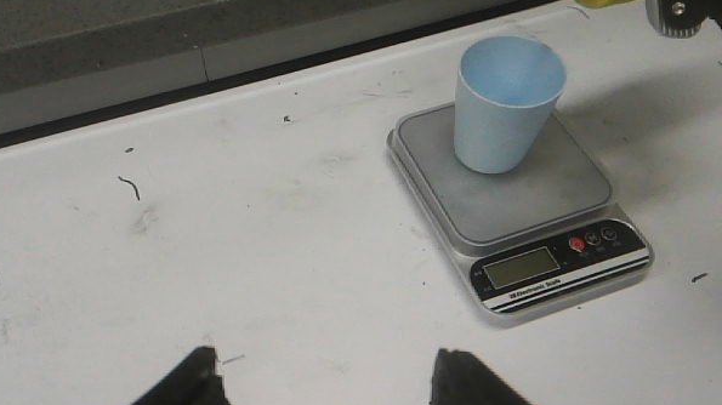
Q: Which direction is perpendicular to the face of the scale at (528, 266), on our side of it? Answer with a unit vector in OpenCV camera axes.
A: x=0.07, y=-0.55, z=-0.83
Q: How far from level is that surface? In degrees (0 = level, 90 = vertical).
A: 6°
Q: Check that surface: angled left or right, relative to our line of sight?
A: Right
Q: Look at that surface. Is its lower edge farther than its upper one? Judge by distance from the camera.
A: Nope
